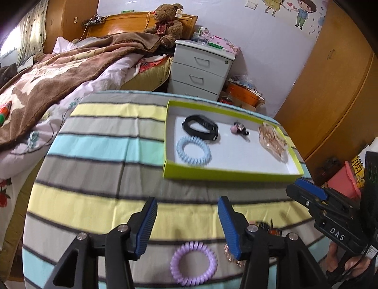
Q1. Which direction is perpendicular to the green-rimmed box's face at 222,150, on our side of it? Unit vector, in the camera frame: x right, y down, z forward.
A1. x=0.25, y=-0.68, z=-0.70

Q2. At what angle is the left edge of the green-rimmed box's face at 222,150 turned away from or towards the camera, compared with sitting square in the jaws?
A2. 13° towards

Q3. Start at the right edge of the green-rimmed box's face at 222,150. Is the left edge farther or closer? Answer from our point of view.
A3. closer

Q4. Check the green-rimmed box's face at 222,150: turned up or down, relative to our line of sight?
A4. up

